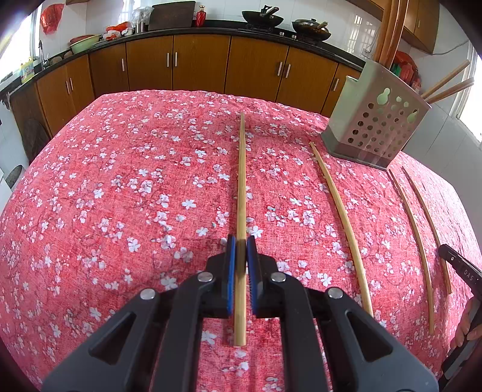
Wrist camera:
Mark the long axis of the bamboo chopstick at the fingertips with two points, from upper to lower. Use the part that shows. [242, 112] and [239, 346]
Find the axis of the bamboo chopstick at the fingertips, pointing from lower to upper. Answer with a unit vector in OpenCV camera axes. x=0.01, y=-0.77, z=0.63
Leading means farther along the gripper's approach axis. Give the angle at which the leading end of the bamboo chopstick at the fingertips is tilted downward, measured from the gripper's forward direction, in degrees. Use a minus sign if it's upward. -36
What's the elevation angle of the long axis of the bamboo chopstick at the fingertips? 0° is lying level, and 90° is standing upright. 1°
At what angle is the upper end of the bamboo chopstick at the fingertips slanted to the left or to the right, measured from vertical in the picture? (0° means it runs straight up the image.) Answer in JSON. {"direction": "right", "degrees": 1}
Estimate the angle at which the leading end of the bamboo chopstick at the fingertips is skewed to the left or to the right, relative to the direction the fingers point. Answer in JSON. {"direction": "right", "degrees": 1}
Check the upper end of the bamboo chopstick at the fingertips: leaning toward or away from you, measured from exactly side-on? Away
